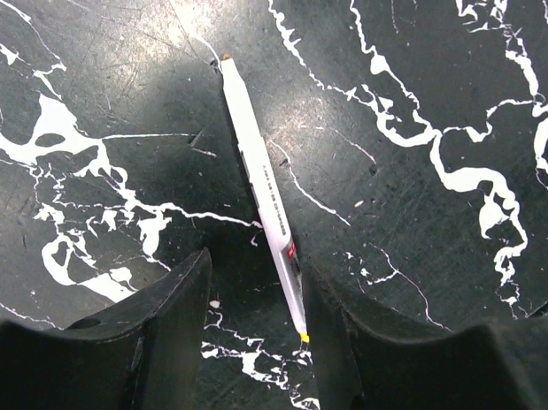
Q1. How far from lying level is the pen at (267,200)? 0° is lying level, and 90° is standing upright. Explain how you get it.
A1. Ends: upper (225,55); lower (309,341)
Axis, lower to upper (right, down, forward): (-0.26, -0.90, -0.36)
Up: (0.22, 0.32, -0.92)
Result: 1 degree

